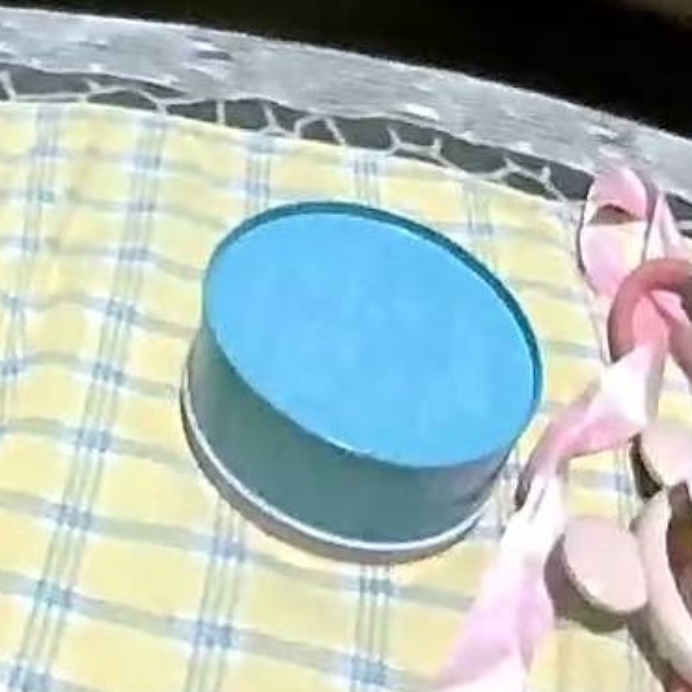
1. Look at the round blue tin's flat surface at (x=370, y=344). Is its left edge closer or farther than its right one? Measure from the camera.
closer
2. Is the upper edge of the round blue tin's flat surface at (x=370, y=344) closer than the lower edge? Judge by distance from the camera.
no
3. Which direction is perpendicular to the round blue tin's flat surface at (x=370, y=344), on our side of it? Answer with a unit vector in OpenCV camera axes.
[0.25, -0.71, -0.65]
